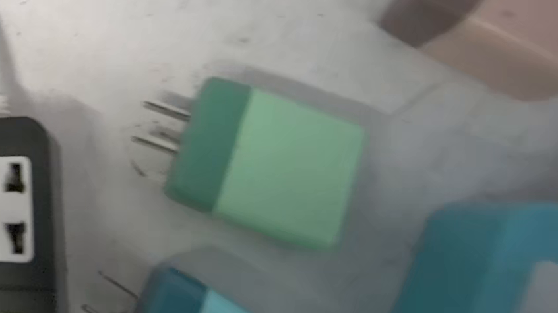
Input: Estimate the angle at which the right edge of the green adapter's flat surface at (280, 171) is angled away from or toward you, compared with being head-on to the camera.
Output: 19 degrees away
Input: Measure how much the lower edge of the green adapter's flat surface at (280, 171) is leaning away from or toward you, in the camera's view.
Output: 5 degrees toward
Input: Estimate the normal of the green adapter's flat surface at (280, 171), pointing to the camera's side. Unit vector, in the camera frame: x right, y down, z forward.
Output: [0.32, -0.11, -0.94]
